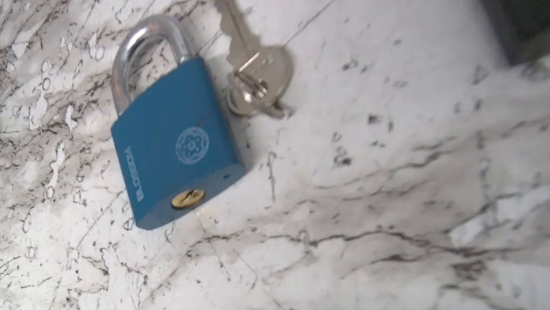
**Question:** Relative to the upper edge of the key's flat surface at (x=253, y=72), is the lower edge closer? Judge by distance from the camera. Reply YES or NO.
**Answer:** YES

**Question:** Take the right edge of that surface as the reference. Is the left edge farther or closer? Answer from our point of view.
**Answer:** Farther

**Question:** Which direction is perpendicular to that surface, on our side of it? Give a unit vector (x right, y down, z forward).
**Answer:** (-0.32, -0.34, -0.89)

